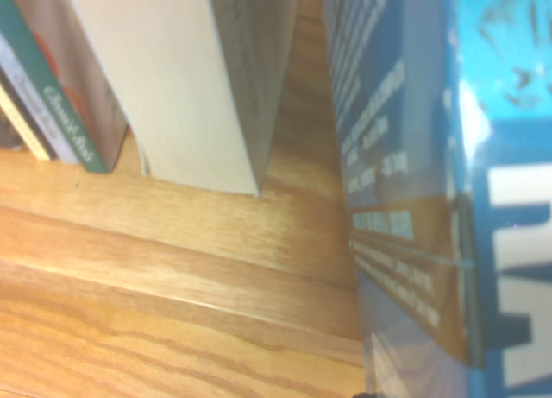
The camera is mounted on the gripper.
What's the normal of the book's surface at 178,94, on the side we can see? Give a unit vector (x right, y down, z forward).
(-0.09, 0.81, -0.59)
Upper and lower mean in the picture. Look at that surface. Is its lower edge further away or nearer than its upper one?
further away
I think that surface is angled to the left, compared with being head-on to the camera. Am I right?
yes
